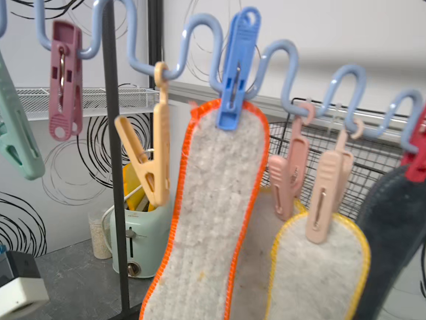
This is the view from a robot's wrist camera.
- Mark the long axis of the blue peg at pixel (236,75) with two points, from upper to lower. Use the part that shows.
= (245,6) and (228,131)
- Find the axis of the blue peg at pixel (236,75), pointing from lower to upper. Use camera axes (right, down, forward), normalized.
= x=0.12, y=-0.99, z=-0.12
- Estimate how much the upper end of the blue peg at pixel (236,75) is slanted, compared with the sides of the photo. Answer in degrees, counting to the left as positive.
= -8
